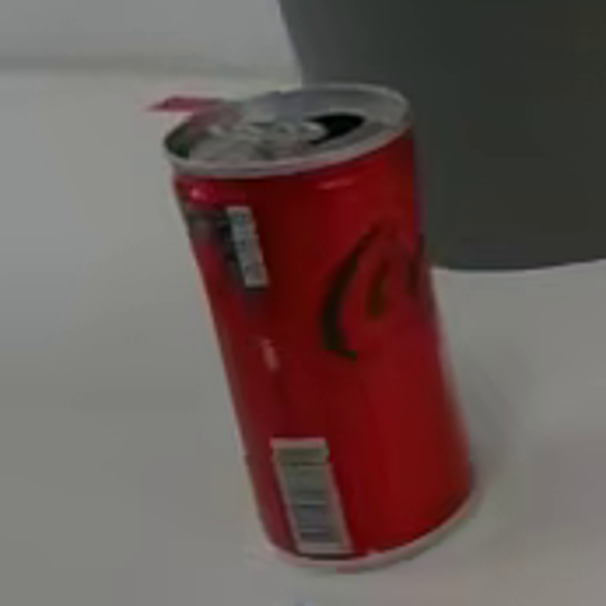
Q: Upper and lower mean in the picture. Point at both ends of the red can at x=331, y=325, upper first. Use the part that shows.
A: x=287, y=90 and x=377, y=559
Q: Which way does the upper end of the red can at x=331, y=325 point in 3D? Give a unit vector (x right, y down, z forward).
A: x=-0.17, y=-0.89, z=-0.42
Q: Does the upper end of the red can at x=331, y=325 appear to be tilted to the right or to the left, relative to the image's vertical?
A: Left.
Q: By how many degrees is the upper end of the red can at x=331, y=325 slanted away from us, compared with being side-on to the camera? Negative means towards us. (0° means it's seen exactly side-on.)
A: -27
